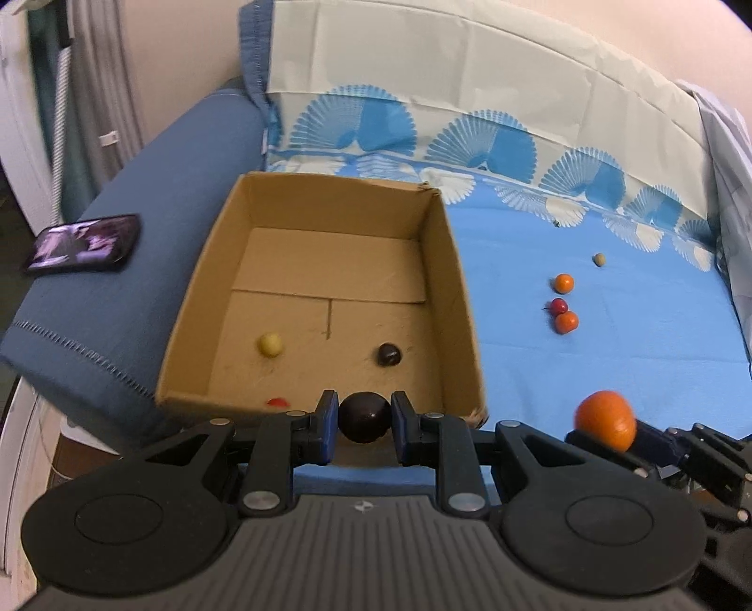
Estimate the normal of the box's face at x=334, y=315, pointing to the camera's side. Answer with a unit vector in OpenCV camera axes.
[0.13, -0.61, -0.78]

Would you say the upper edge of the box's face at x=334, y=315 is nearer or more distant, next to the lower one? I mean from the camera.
More distant.

